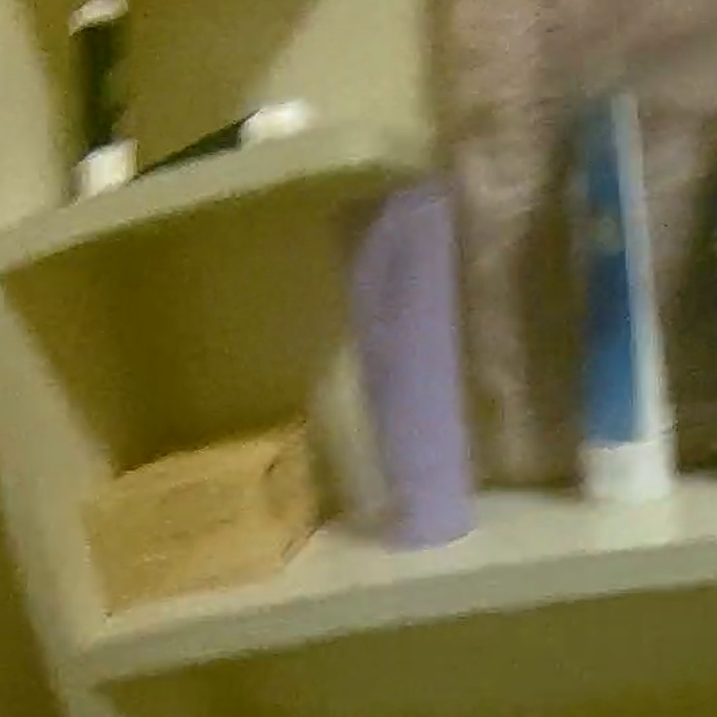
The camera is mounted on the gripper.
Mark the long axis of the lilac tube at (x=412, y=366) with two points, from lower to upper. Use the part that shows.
(x=433, y=546) and (x=399, y=187)

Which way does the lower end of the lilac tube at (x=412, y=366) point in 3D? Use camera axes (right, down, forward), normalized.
[0.14, 0.99, 0.04]

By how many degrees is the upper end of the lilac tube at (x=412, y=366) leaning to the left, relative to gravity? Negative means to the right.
-1

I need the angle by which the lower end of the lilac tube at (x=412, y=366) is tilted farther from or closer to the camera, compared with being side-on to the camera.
farther by 4 deg

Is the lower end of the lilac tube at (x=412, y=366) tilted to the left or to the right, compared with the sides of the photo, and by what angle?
right by 5 deg

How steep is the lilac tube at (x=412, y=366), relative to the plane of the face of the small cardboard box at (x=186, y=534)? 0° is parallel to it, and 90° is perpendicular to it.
6 deg

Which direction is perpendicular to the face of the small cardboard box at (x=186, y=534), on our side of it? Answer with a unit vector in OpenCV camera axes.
[-0.19, -0.04, -0.98]

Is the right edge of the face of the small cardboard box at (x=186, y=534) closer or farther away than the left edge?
closer

